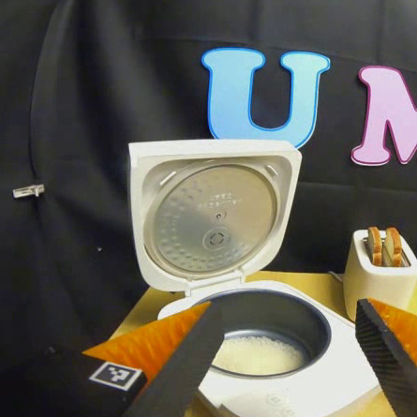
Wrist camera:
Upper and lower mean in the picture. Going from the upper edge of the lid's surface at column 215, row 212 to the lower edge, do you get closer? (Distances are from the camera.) No.
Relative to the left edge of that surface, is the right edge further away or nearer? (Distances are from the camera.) Further away.
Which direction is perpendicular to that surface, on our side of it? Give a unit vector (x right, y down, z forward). x=0.40, y=0.48, z=-0.78
